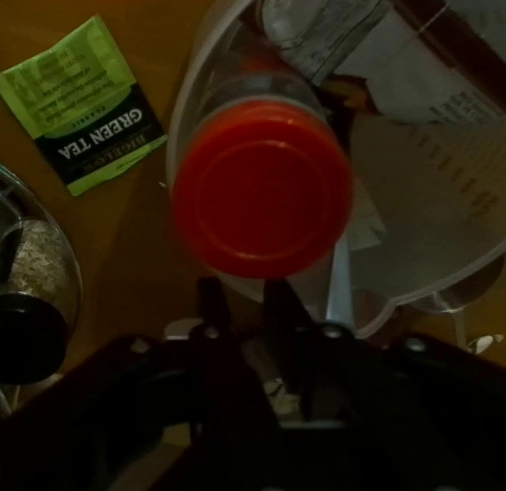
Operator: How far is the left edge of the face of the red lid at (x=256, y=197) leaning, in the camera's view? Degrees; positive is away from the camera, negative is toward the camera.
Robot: -5
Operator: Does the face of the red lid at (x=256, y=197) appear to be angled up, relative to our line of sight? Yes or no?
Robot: No
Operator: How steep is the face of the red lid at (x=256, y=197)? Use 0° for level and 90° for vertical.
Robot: 5 deg
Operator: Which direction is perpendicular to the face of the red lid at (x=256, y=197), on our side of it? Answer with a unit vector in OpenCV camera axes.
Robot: [0.07, 0.51, -0.86]
